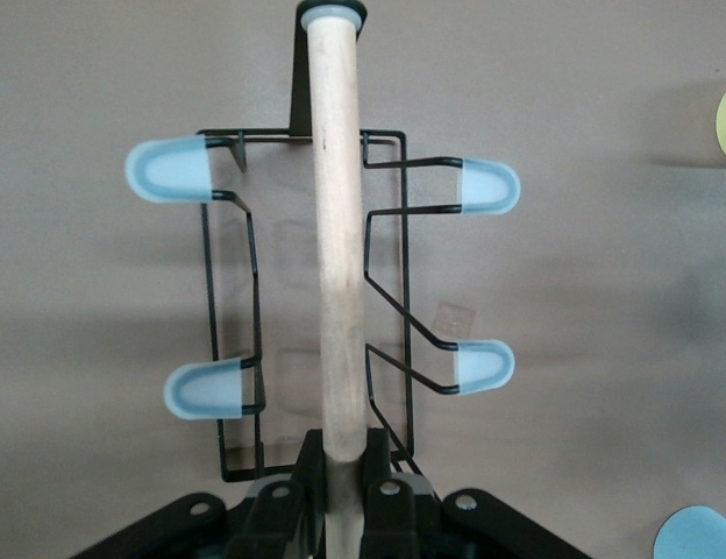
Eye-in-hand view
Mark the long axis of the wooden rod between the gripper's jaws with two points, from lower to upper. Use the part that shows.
(348, 558) and (333, 14)
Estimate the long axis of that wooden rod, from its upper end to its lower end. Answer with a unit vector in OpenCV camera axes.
x=0.02, y=1.00, z=0.08
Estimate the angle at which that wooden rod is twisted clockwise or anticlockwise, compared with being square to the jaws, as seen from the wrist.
0°
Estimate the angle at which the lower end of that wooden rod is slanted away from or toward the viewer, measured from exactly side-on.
8° away
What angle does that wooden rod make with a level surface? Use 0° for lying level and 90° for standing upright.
1°
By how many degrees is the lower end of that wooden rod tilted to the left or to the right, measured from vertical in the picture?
2° right
